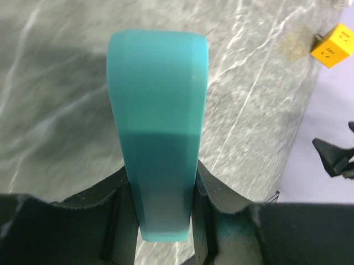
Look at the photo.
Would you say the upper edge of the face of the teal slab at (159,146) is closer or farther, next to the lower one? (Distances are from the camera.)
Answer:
closer
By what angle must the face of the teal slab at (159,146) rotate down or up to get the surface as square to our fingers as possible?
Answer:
turn it 11° down
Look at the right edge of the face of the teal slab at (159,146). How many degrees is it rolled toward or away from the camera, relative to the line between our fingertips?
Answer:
4° away from the camera
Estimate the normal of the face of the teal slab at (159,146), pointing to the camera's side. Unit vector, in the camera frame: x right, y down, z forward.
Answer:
x=0.05, y=0.63, z=-0.77
